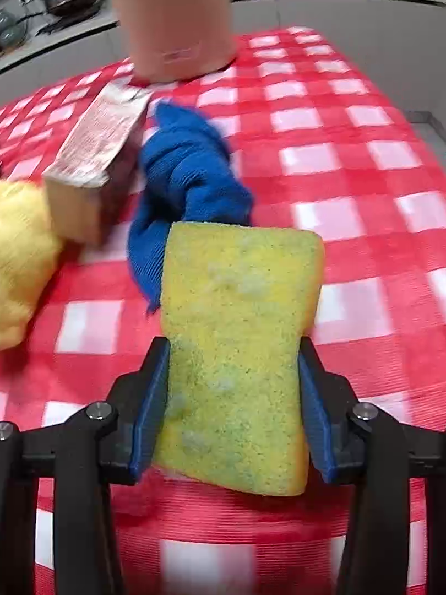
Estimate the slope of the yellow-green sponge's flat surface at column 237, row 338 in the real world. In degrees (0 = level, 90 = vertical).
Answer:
9 degrees
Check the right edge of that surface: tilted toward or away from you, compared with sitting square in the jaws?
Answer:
Toward
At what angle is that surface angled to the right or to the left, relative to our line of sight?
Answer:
Left by 10 degrees
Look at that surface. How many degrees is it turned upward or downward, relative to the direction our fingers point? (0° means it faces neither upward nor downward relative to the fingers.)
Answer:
Up by 43 degrees
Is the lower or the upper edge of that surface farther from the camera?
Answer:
Upper
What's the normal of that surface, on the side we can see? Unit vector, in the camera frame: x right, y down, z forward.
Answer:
[-0.21, -0.37, -0.91]
